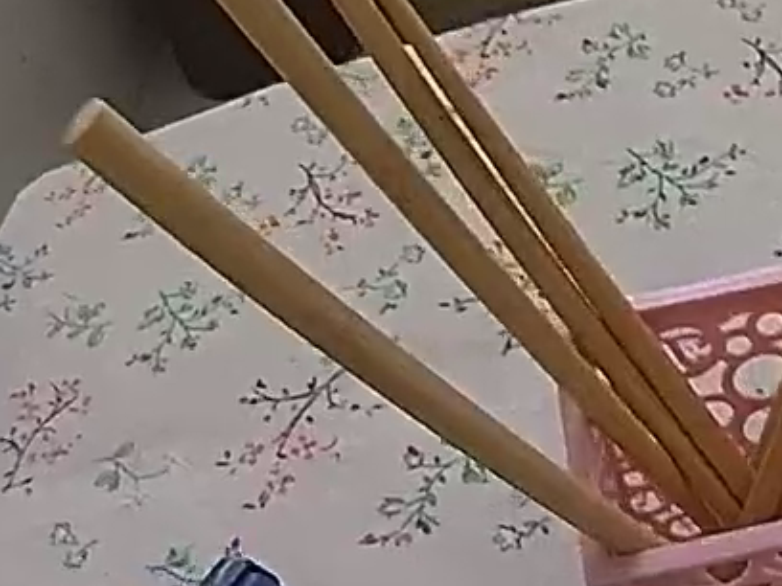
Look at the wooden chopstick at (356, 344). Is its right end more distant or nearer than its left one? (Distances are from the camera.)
more distant
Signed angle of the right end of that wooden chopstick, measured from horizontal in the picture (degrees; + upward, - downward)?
-37
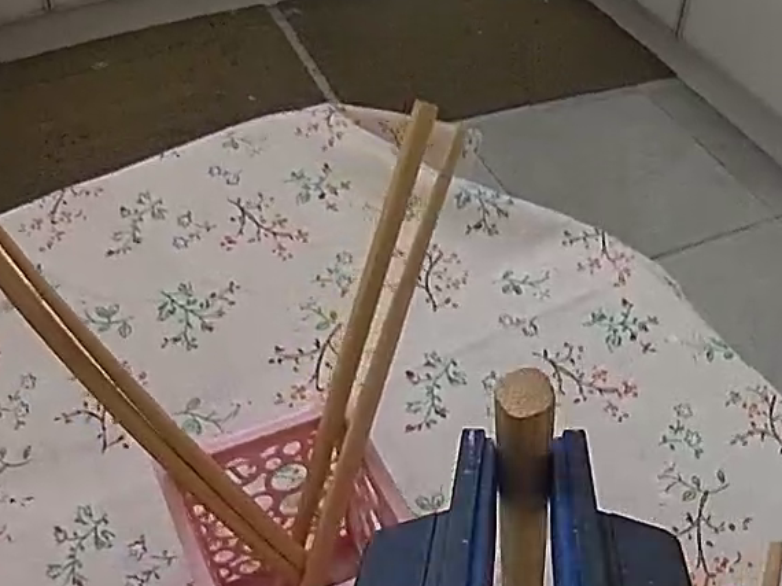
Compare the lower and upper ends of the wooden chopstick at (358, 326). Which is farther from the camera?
lower
